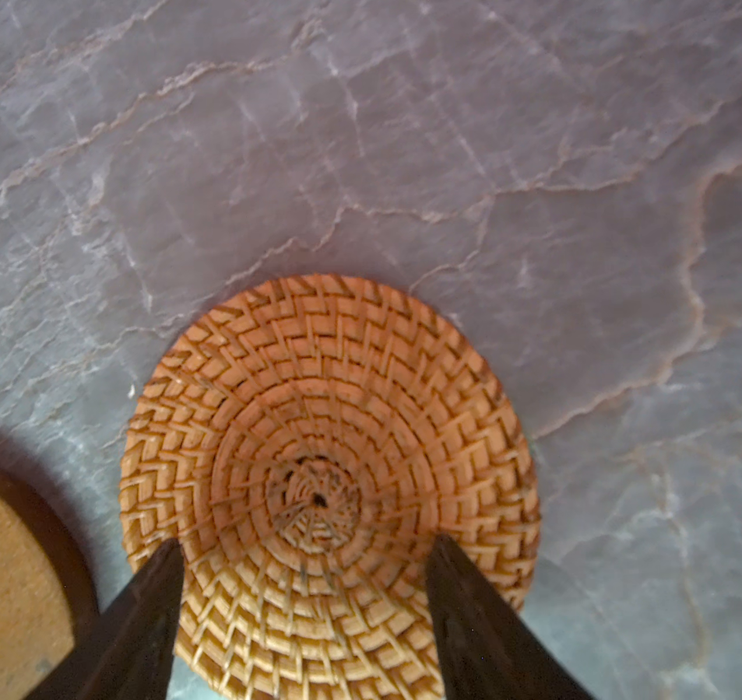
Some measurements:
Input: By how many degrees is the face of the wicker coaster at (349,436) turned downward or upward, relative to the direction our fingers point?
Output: Up by 29 degrees
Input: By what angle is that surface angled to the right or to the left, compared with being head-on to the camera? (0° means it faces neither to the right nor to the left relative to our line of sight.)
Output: 0 degrees
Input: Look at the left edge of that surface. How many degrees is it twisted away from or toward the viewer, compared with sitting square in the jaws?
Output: Away by 7 degrees
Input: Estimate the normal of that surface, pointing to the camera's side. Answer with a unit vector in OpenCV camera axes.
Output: x=0.06, y=-0.03, z=-1.00
